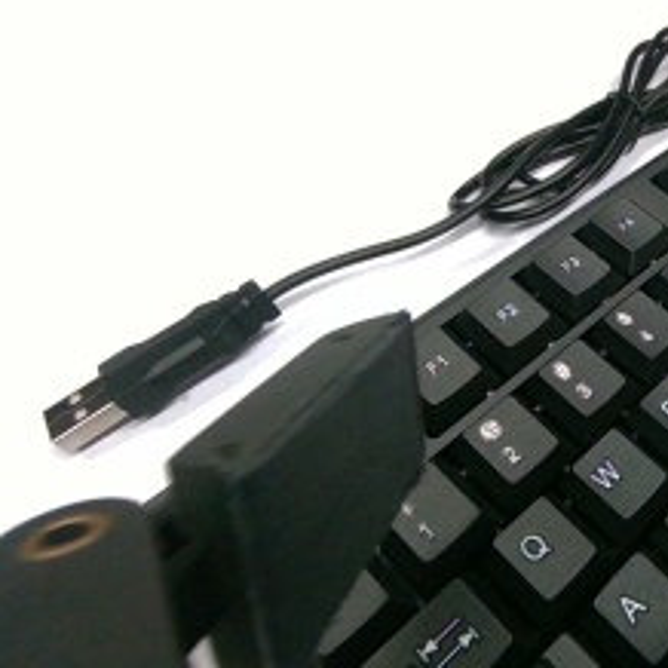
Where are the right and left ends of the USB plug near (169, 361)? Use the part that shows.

(266, 294) and (53, 439)

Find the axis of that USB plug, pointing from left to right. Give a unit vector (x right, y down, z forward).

(0.77, -0.63, 0.09)

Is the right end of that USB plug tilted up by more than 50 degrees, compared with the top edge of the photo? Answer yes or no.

no

